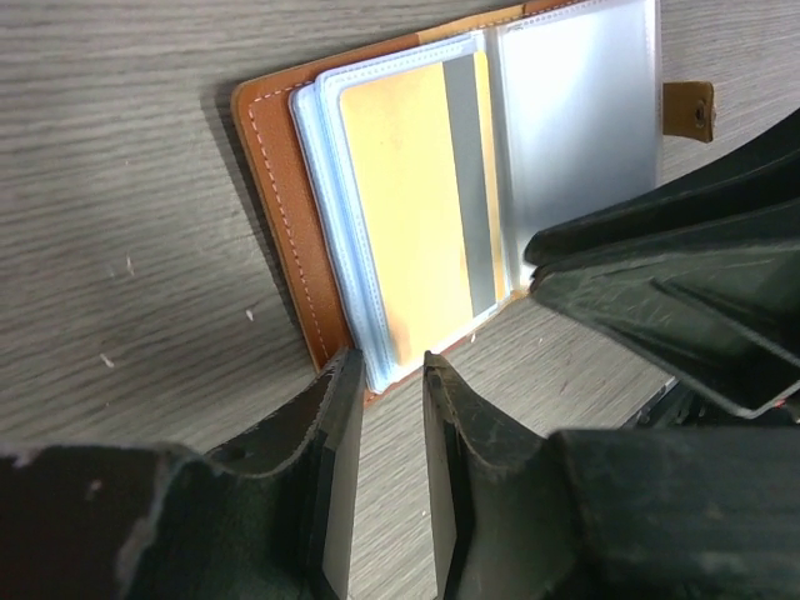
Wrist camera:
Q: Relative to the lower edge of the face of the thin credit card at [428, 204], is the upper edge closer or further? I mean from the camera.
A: Closer
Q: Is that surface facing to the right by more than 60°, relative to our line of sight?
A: No
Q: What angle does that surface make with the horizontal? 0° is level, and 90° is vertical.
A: 1°
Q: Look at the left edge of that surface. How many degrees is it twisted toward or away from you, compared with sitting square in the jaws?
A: 38° toward me
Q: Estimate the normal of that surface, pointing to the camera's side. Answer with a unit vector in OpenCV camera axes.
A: [0.62, 0.28, -0.73]
